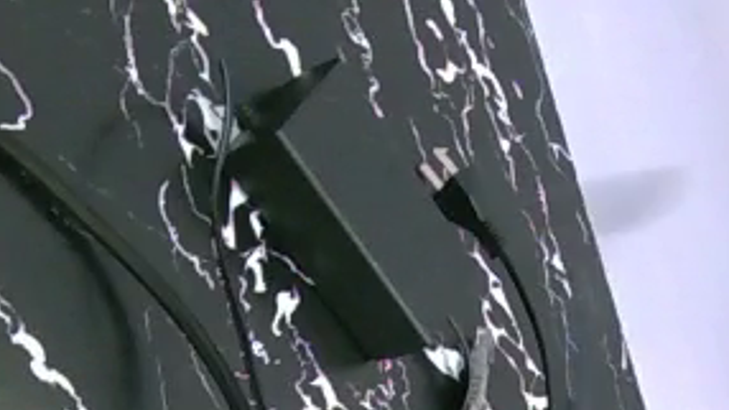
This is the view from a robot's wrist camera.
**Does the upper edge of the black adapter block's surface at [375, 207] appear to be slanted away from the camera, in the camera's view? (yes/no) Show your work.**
Normal (right, down, forward): x=0.71, y=-0.29, z=-0.64
Result: Yes

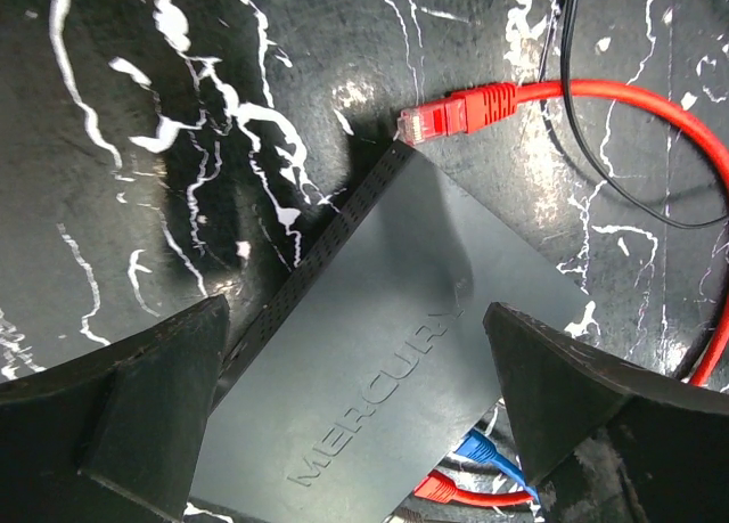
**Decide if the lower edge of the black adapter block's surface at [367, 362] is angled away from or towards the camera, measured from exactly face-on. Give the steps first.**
Normal (right, down, forward): x=0.19, y=0.39, z=-0.90
Result: Away from the camera

